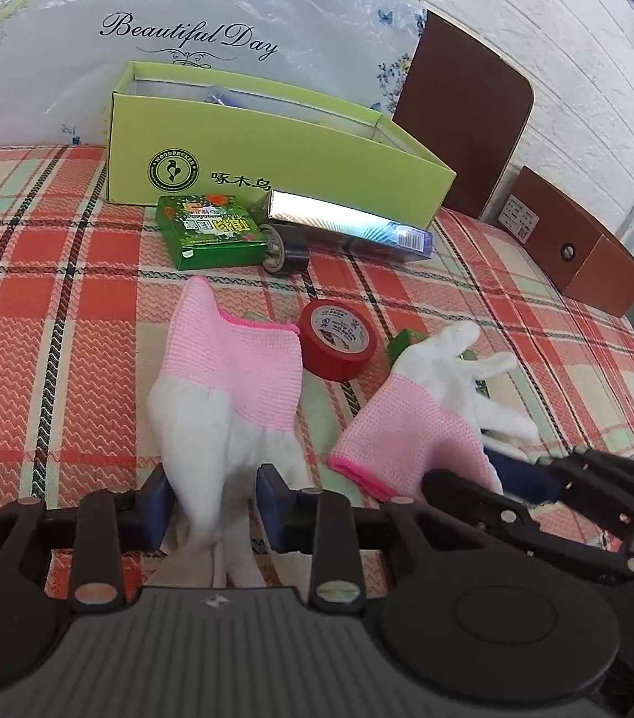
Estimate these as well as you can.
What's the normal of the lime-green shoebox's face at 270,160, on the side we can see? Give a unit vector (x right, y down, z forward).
x=0.23, y=0.78, z=-0.58
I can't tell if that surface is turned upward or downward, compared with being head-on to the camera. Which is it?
down
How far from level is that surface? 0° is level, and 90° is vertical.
89 deg
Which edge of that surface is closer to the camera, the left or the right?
left
